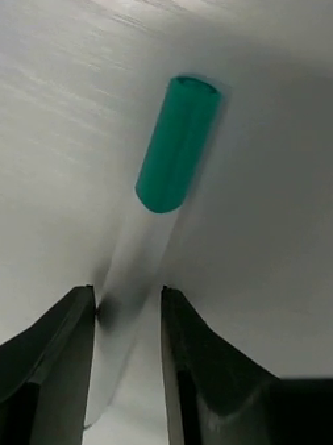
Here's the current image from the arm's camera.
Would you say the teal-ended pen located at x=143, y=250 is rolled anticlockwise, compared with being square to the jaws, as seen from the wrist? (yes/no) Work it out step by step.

Ends: upper x=198, y=78; lower x=86, y=425
Axis, lower to upper (right, down, forward): [0.27, -0.77, -0.58]
Fingers: [-0.03, -0.75, 0.66]
Result: no

